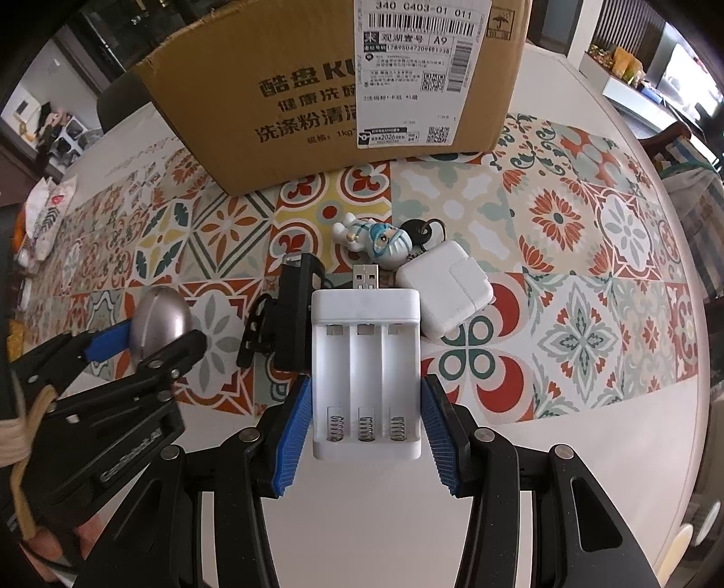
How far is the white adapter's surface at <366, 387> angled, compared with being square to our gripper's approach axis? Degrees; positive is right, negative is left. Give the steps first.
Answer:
Normal (right, down, forward): x=-0.04, y=-0.27, z=-0.96
Fingers: x=0.01, y=-0.19, z=0.98
Result: -2
